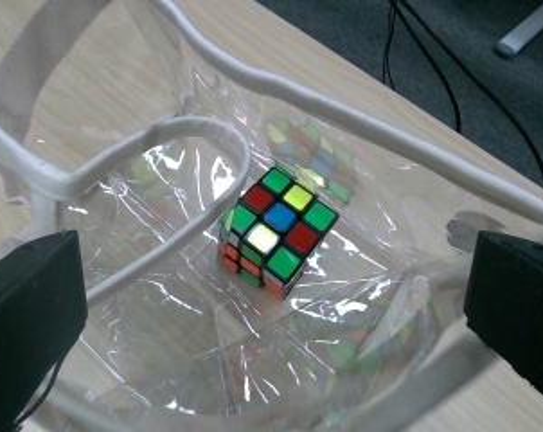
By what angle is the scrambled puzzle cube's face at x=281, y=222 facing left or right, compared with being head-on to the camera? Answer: right by 8°
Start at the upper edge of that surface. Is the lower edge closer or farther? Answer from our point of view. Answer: closer
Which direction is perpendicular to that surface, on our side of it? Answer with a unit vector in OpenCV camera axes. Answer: x=0.11, y=-0.48, z=-0.87
